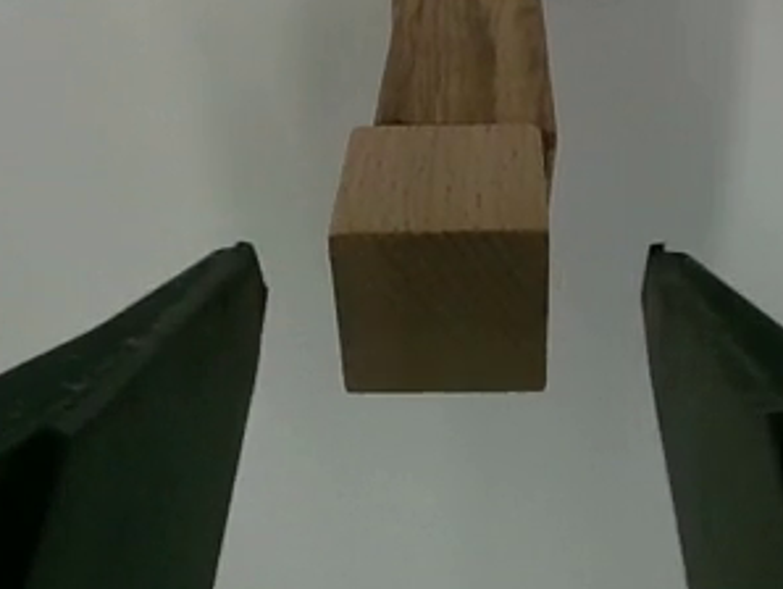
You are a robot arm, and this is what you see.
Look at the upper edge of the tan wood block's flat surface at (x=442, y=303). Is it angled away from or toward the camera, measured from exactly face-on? Toward
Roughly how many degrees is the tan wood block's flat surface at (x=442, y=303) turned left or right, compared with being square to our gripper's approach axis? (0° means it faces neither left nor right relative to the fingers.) 1 deg right
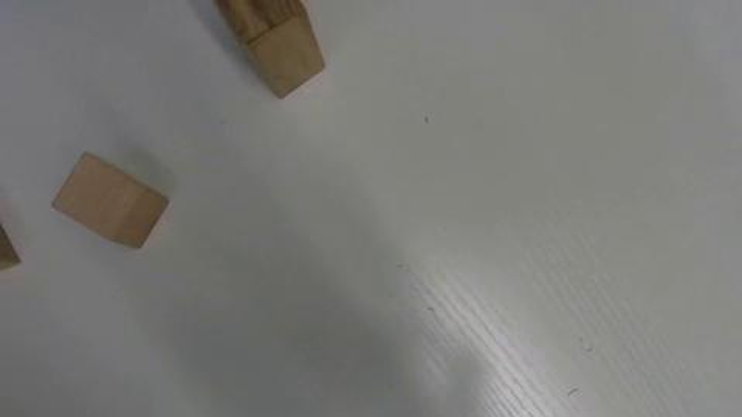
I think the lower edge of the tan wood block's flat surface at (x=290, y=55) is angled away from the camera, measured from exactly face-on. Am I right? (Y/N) Y
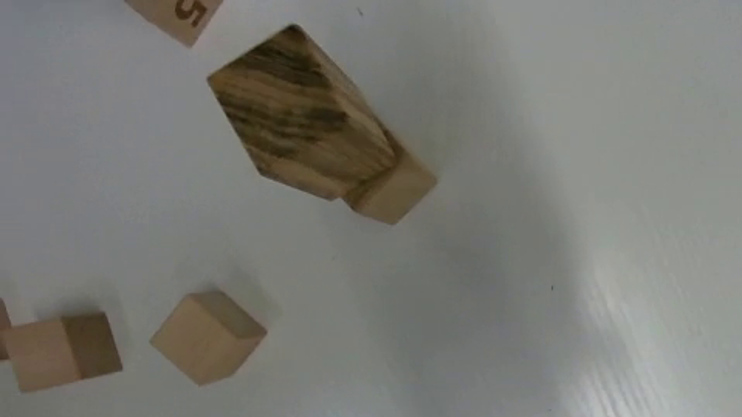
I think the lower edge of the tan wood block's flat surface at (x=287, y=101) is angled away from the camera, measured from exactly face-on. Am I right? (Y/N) N
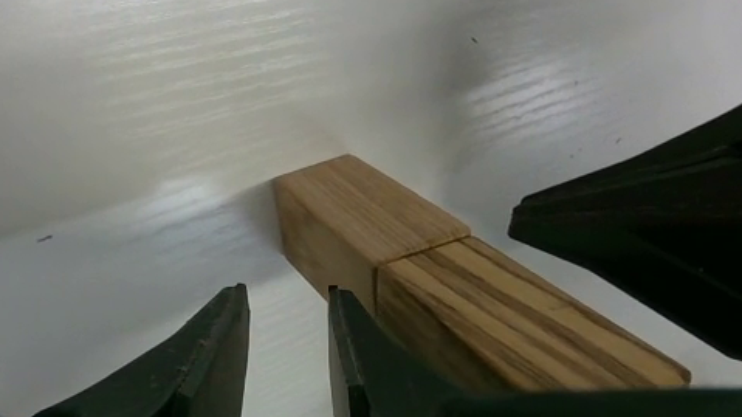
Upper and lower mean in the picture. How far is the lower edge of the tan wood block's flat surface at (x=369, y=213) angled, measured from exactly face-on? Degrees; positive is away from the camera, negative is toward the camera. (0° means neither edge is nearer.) -61
